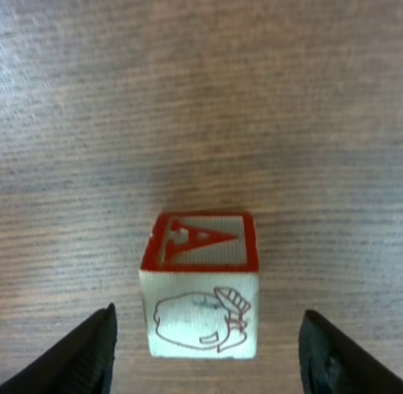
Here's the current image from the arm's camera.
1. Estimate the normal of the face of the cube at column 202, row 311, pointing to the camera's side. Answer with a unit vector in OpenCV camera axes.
(-0.08, 0.44, -0.89)
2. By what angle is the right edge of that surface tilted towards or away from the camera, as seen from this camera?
towards by 6 degrees
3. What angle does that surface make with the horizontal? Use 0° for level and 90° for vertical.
1 degree
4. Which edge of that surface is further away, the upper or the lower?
lower
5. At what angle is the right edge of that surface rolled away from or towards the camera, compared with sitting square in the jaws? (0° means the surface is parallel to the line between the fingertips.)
towards by 3 degrees
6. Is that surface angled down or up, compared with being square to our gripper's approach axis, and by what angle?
down by 2 degrees
